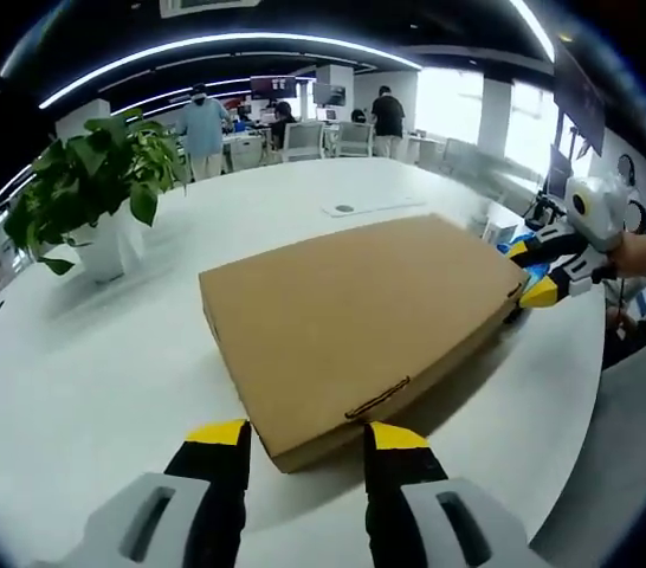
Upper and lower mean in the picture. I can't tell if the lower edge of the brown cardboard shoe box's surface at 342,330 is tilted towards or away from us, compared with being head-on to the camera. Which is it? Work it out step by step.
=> Normal (right, down, forward): (0.02, -0.77, -0.63)
Result: towards
